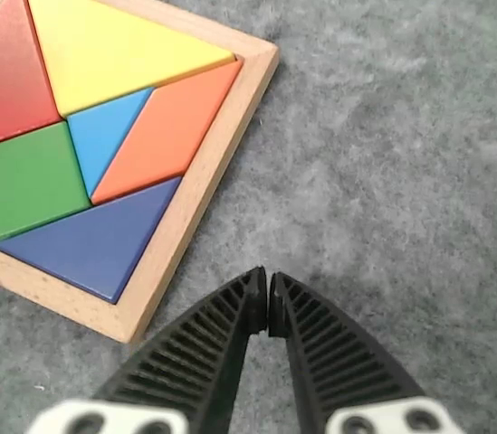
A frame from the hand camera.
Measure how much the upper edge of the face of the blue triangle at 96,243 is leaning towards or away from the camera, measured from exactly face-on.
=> 12 degrees away from the camera
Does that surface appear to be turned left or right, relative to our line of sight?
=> left
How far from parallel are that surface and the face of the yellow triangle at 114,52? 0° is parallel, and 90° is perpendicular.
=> 2 degrees
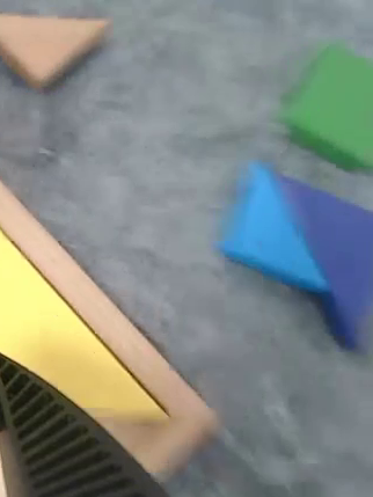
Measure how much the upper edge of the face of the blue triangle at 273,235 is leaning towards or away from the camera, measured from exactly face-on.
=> 14 degrees away from the camera
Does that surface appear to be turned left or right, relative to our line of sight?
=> right
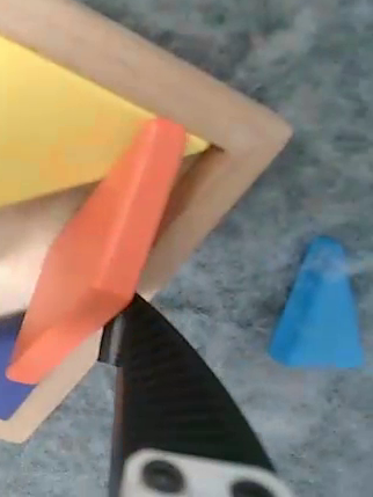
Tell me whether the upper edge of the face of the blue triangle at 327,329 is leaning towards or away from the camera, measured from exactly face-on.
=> towards the camera
